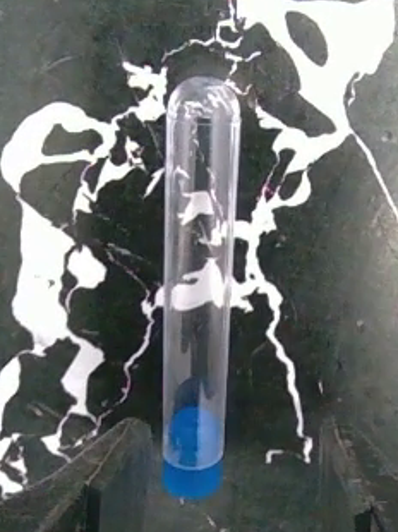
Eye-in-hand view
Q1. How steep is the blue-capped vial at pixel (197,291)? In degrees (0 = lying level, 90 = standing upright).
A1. 4 degrees.

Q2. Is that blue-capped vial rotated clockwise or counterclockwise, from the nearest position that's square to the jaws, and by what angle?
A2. 4 degrees clockwise.

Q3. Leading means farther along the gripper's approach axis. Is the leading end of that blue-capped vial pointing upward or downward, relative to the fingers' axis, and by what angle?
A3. 66 degrees upward.

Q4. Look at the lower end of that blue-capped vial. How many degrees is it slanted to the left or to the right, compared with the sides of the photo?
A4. 2 degrees to the left.

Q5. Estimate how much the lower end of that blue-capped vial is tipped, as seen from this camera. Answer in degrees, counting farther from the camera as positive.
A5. 24

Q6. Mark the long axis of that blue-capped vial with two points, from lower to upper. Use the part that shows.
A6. (190,496) and (204,77)

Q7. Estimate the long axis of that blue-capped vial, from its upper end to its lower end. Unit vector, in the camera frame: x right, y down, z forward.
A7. (-0.04, 0.94, 0.34)

